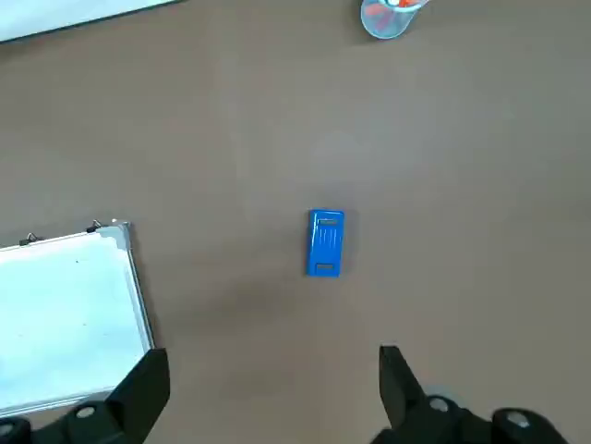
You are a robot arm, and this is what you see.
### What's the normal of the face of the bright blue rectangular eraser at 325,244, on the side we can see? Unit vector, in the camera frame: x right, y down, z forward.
[0.00, 0.12, -0.99]

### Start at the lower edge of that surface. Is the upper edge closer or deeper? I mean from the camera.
closer

